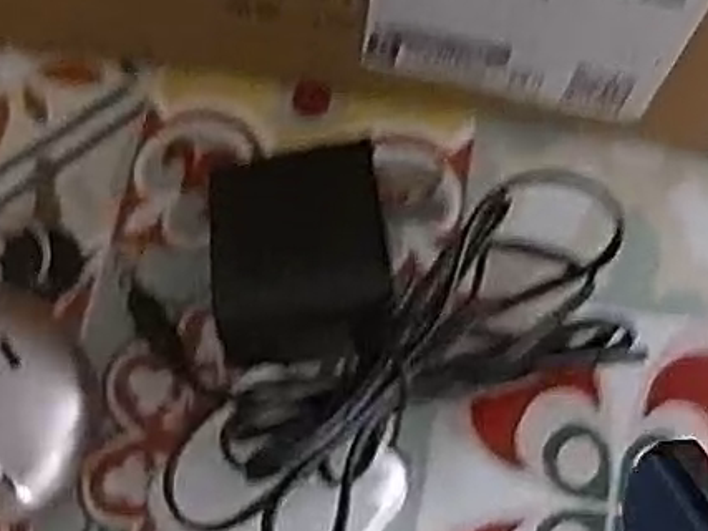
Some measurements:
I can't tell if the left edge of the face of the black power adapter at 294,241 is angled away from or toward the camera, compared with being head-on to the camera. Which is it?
Away from the camera
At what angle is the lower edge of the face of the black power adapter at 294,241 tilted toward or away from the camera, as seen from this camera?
35 deg toward the camera
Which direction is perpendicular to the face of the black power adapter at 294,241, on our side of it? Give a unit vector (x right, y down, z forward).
x=-0.16, y=-0.55, z=-0.82
